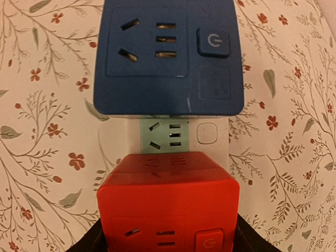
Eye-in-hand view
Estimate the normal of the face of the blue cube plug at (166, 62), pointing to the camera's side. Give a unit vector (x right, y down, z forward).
x=0.08, y=0.03, z=-1.00
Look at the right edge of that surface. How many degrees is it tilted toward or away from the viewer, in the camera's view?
4 deg away from the viewer
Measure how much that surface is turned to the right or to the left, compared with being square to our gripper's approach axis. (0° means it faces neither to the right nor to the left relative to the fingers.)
5 deg to the right
